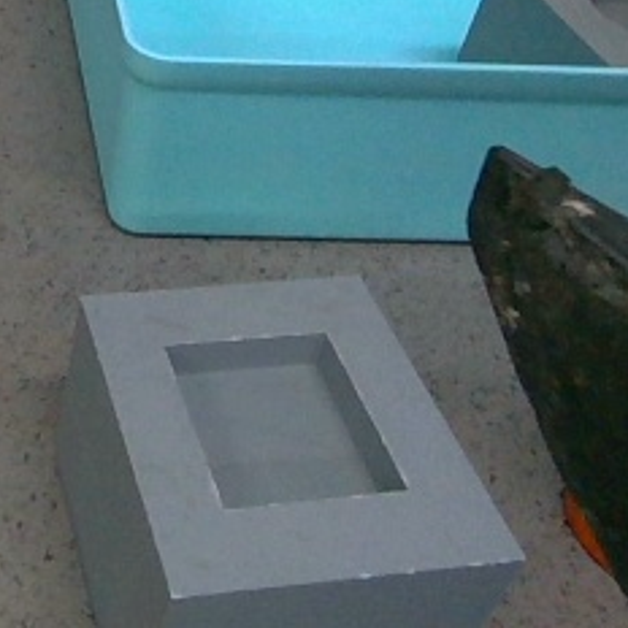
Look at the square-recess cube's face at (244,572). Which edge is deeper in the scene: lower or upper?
upper
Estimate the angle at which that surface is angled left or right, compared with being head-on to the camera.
16 degrees right
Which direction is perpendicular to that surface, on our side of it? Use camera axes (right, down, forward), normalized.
(0.27, -0.64, -0.72)
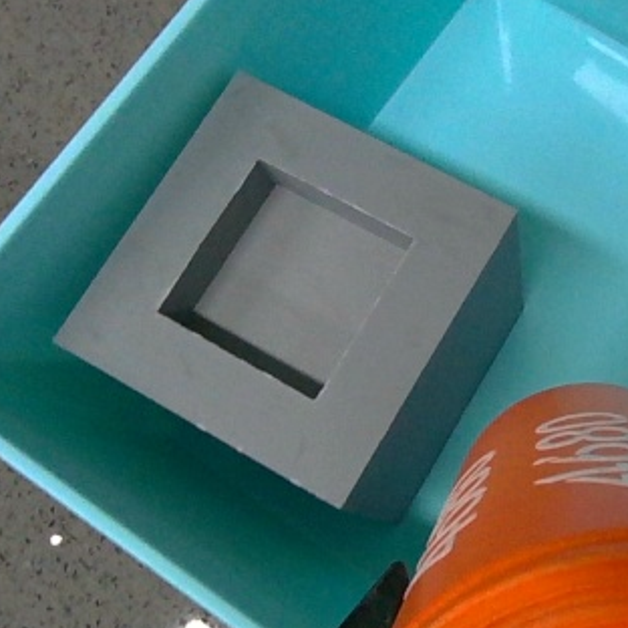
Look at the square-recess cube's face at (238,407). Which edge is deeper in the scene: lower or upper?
upper
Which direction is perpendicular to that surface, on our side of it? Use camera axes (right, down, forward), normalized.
(-0.25, -0.33, -0.91)
